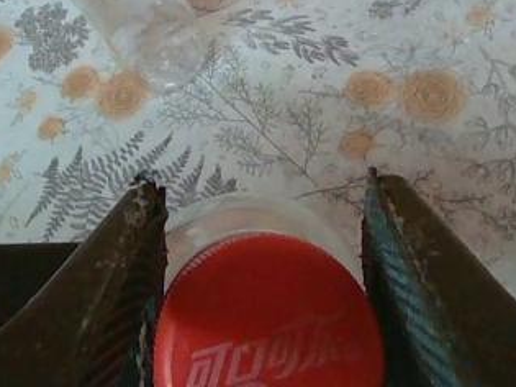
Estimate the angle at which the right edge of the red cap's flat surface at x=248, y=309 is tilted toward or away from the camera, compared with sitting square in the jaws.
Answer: Toward the camera by 1 degree
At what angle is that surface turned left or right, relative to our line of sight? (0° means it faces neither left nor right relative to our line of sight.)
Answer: Left by 2 degrees
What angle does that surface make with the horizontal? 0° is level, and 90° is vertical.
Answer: 22 degrees
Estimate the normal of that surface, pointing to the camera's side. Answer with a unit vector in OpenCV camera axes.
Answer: [-0.02, -0.12, -0.99]
